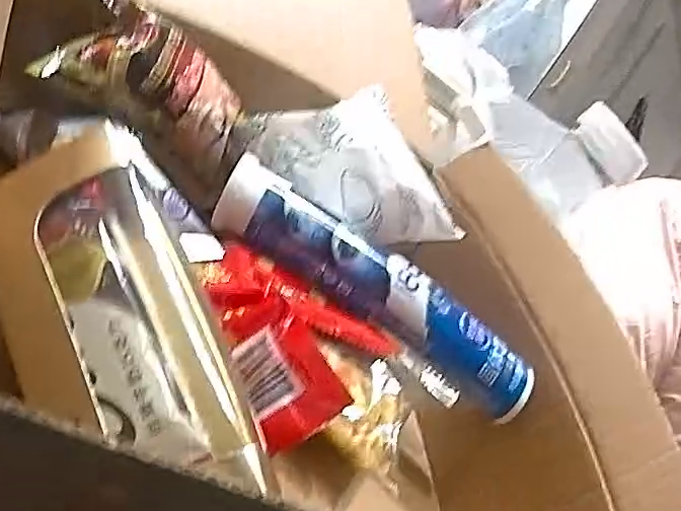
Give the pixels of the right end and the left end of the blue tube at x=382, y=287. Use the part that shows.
x=526, y=403 and x=223, y=191

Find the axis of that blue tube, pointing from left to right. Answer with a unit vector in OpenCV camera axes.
x=0.86, y=0.50, z=0.09

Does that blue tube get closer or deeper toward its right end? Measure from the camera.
Deeper.

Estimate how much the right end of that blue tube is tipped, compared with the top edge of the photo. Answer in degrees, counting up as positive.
-35

